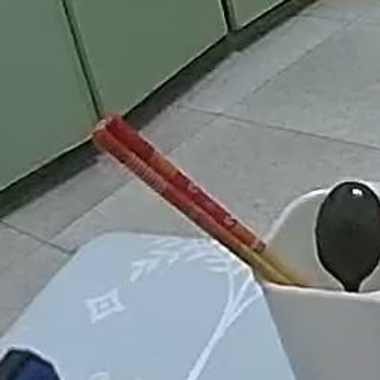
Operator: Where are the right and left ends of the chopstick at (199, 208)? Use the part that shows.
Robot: (301, 293) and (99, 121)
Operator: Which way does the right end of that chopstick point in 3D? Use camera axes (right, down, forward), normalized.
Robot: [0.67, 0.57, 0.47]
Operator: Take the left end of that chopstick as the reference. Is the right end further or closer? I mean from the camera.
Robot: Further
